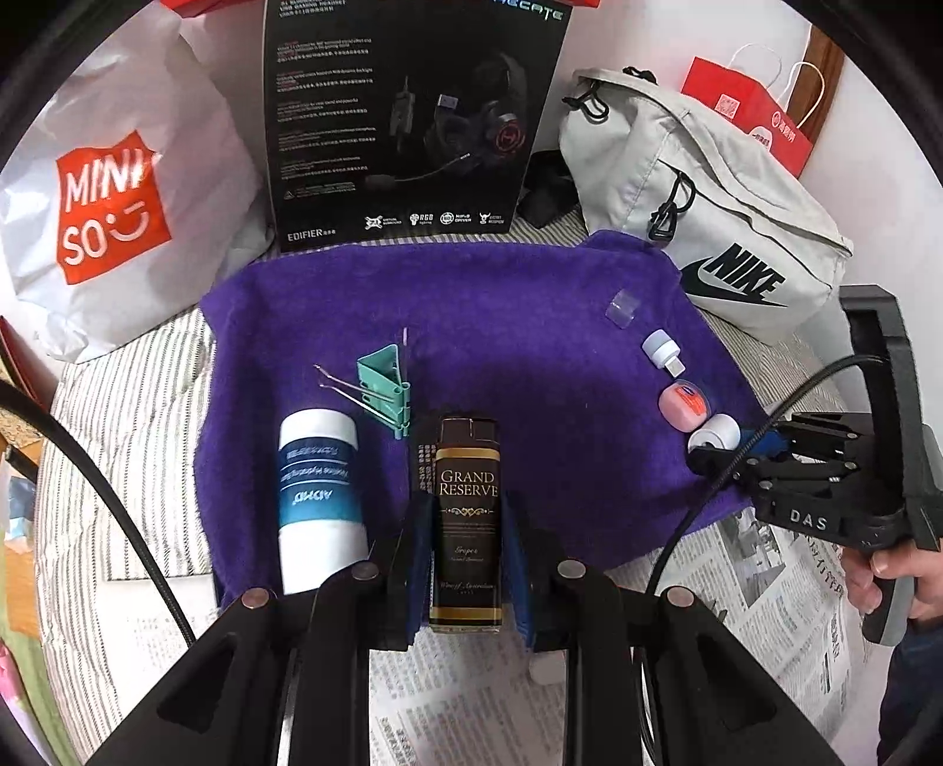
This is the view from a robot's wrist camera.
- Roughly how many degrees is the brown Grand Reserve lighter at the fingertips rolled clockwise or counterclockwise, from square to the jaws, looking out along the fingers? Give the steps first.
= Ends: upper (466, 415); lower (468, 631)
Axis, lower to upper (right, down, forward): [-0.02, -0.84, 0.54]
Fingers: [-0.03, -0.19, 0.98]
Result: 1 degree counterclockwise
